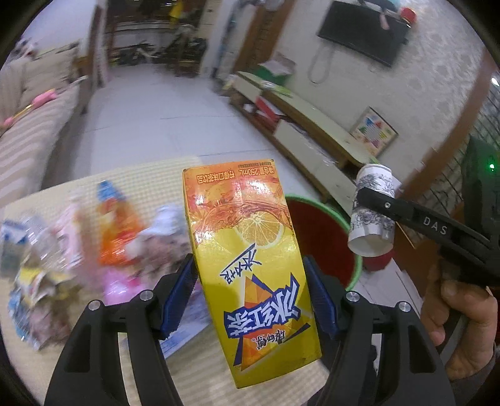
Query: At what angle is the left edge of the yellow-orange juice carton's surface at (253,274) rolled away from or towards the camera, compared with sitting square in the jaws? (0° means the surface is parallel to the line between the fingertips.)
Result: 12 degrees towards the camera
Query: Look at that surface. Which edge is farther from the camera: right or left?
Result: the right edge
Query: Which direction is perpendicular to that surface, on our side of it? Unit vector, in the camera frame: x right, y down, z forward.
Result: (0.21, -0.33, -0.92)
